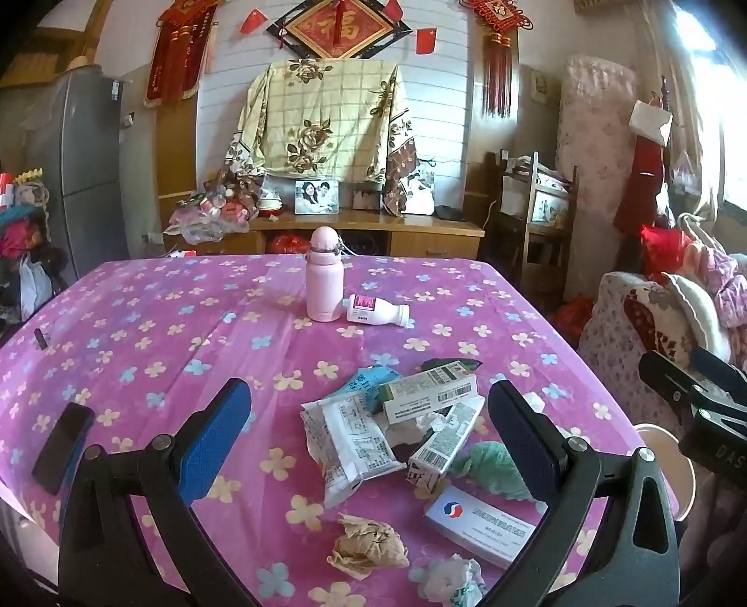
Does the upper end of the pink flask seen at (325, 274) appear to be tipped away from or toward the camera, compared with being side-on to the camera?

toward the camera

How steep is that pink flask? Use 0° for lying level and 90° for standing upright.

85°

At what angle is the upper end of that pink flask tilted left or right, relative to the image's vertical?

0°

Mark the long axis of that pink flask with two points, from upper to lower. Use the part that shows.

(326, 226) and (325, 321)

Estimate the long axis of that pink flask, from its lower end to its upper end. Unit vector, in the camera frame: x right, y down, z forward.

x=0.06, y=-0.92, z=-0.39

